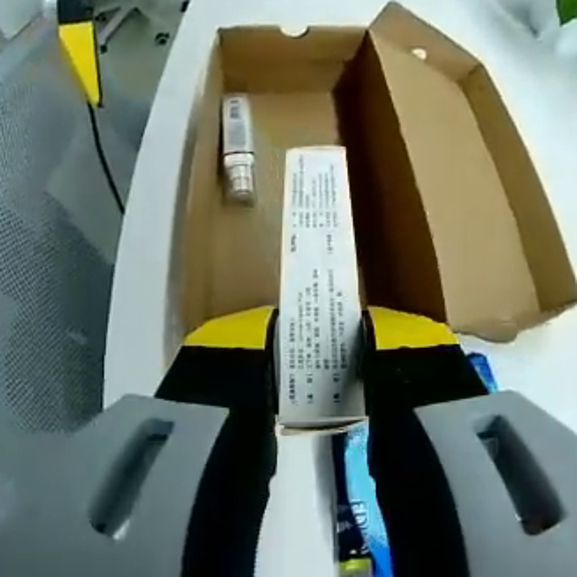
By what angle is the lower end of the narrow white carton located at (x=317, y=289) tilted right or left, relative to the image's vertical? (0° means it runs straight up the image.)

left by 1°

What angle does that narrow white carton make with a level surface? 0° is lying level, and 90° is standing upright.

6°

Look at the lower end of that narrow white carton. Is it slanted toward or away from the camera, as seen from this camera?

toward

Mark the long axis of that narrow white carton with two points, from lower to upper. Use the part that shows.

(x=316, y=428) and (x=319, y=147)

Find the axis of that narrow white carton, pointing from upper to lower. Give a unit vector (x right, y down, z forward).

x=-0.05, y=0.92, z=-0.38

